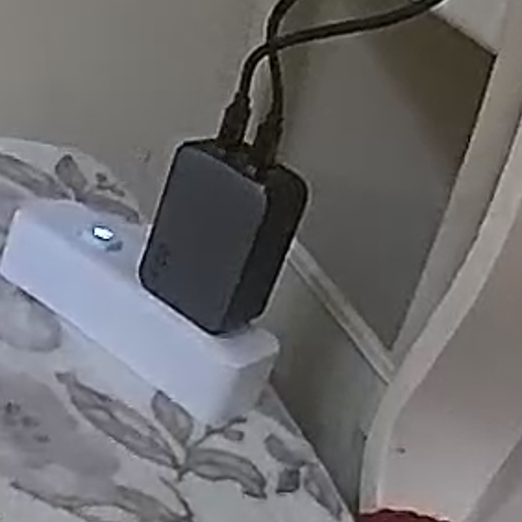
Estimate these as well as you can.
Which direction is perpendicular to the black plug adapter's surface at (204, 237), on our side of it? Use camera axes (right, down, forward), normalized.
(-0.39, 0.22, -0.90)

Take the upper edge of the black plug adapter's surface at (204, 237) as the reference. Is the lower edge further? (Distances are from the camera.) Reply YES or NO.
YES

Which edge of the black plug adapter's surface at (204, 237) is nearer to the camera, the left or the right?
The right edge.

